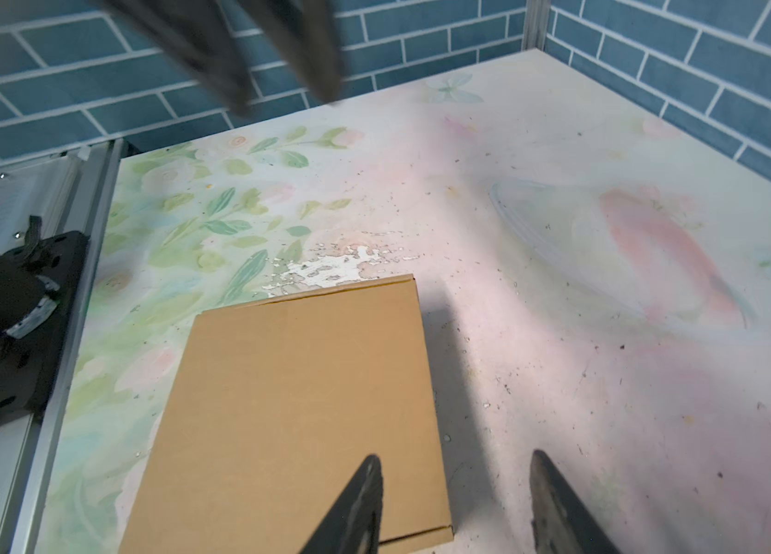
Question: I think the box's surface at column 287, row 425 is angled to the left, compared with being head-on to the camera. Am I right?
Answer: Yes.

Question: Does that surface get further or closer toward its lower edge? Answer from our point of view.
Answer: Closer.

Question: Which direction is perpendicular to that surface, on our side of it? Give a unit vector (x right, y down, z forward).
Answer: x=-0.21, y=-0.64, z=-0.74

